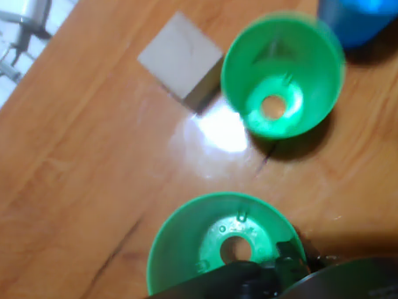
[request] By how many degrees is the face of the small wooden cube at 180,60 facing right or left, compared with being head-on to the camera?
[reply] 11° left
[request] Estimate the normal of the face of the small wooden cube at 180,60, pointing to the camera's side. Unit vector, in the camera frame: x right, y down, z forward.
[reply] (-0.15, -0.03, -0.99)
